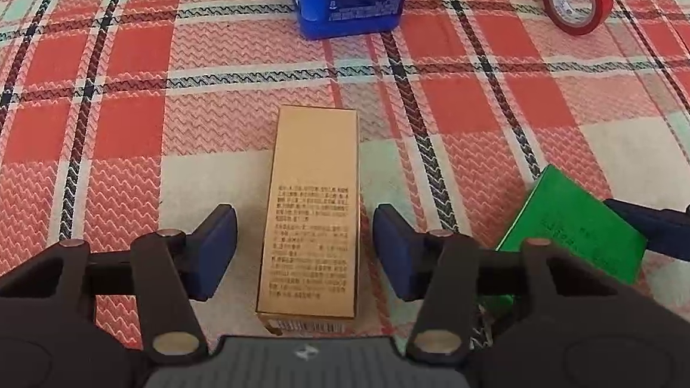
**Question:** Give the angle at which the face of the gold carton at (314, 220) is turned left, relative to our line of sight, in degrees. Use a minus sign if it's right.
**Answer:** -1

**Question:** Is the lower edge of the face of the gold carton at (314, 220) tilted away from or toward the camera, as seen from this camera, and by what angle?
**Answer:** toward the camera by 23 degrees

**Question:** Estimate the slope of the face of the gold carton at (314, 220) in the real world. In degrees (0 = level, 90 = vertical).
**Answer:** 2 degrees

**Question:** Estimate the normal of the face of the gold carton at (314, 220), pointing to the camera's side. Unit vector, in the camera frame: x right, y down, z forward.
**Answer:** x=0.08, y=-0.44, z=-0.89

